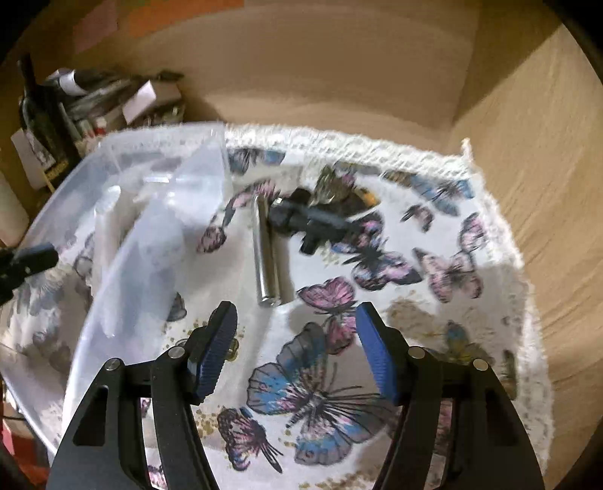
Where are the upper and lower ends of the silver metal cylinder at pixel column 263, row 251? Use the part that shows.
column 258, row 195 and column 270, row 306
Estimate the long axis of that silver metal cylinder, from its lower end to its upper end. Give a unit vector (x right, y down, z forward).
[-0.18, -0.81, 0.56]
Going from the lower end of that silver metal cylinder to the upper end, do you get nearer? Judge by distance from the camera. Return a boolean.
False
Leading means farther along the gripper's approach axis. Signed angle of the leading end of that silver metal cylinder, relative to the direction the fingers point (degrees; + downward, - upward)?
-41
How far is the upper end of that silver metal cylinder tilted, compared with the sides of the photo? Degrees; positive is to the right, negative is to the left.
-6
